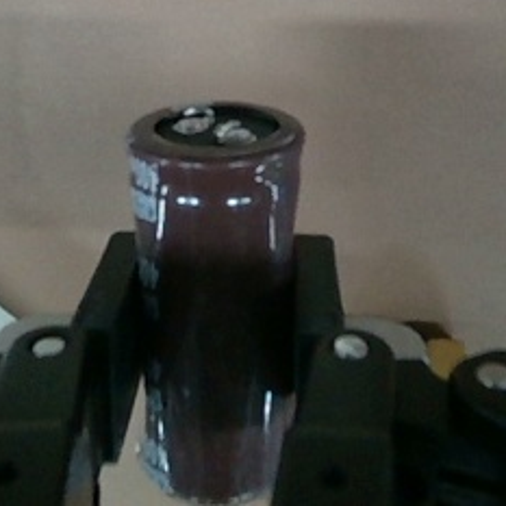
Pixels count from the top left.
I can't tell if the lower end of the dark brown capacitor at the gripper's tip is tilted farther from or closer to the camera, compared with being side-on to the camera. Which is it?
Farther from the camera

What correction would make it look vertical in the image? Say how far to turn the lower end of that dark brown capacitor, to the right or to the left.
Turn it 2° to the left

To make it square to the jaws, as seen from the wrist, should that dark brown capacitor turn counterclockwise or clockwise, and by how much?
0°

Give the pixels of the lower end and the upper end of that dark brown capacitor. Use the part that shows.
(222,502) and (208,103)

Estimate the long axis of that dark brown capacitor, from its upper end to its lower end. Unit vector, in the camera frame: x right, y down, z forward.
x=0.03, y=0.89, z=0.45

